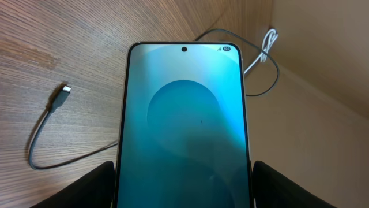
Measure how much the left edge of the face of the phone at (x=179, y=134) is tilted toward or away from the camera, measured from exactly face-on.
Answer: 0°
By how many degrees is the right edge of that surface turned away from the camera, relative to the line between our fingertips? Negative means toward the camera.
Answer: 2
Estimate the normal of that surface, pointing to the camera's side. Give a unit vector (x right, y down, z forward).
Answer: [0.03, -0.18, -0.98]
